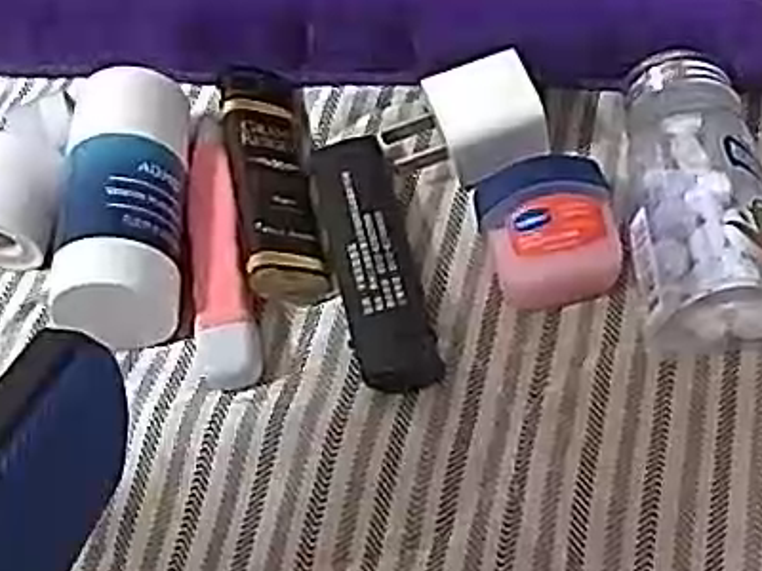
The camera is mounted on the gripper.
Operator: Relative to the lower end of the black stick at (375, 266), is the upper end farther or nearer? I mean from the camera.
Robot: farther
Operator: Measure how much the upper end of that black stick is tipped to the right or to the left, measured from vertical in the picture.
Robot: 15° left
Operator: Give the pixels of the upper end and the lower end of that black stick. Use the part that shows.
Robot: (341, 138) and (411, 393)
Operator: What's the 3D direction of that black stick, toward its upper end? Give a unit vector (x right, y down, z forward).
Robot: x=-0.21, y=-0.80, z=0.56
